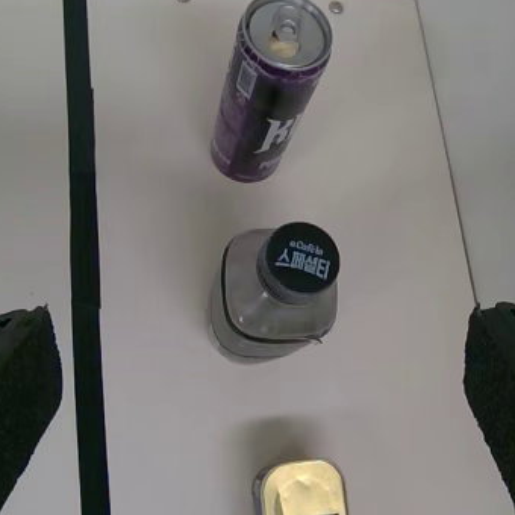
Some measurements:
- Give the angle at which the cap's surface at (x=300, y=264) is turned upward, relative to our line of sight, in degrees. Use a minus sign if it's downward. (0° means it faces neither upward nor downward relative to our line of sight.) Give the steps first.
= Normal (right, down, forward): x=0.17, y=-0.29, z=-0.94
Result: 17
